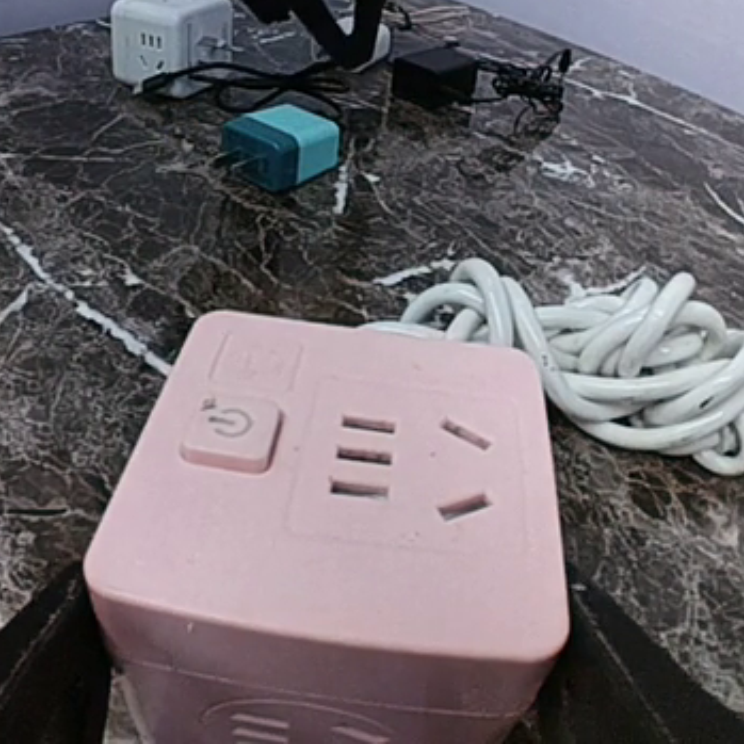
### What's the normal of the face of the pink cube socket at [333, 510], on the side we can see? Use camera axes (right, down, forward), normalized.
x=0.09, y=-0.73, z=-0.68

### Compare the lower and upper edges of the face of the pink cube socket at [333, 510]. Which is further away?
The upper edge

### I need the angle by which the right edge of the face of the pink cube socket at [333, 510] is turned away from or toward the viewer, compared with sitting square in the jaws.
3 deg away from the viewer

